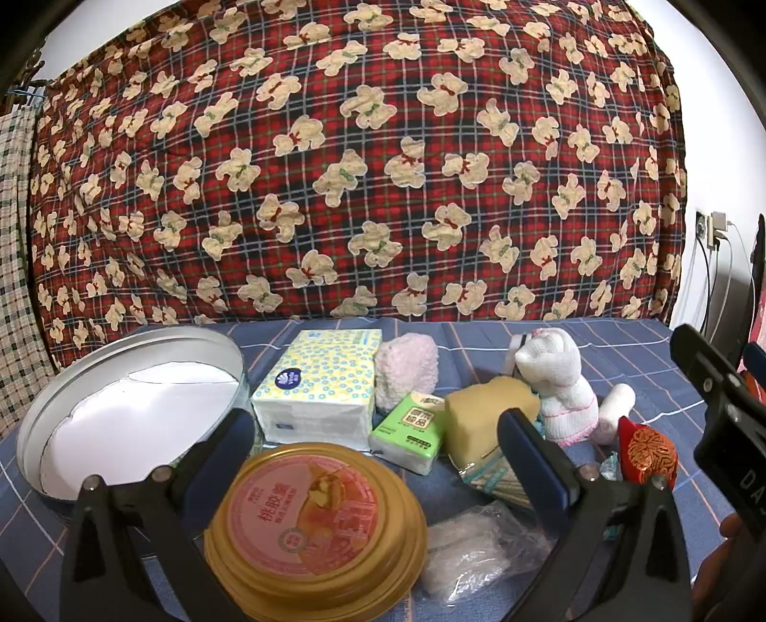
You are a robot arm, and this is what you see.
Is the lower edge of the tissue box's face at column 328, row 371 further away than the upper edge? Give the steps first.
Normal (right, down, forward): x=-0.02, y=-0.93, z=-0.37
Result: no

